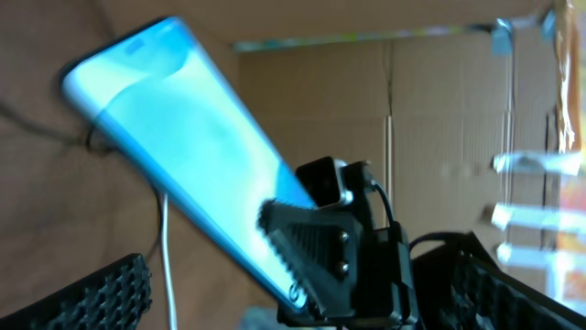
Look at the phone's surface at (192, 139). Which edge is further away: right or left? The right edge
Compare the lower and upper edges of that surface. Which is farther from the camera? The upper edge
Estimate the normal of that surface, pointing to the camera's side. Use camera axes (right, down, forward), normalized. (0.81, -0.26, -0.52)
